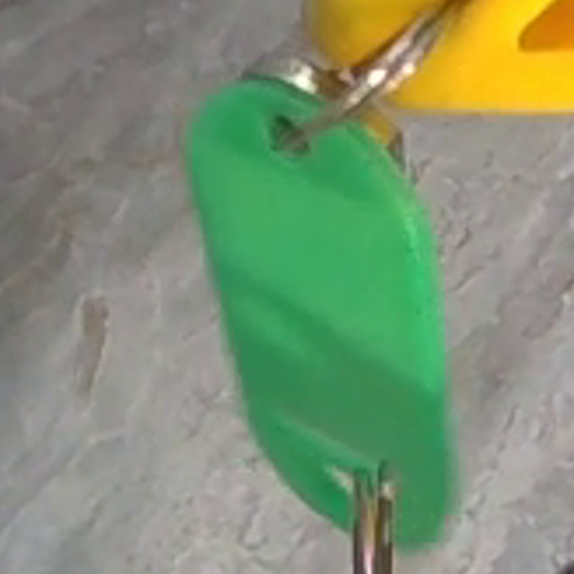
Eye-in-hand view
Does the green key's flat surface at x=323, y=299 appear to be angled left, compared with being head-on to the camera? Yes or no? Yes.
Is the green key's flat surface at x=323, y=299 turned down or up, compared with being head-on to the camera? Down.
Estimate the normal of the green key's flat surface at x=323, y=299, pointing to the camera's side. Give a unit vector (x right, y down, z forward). (-0.57, 0.57, -0.59)
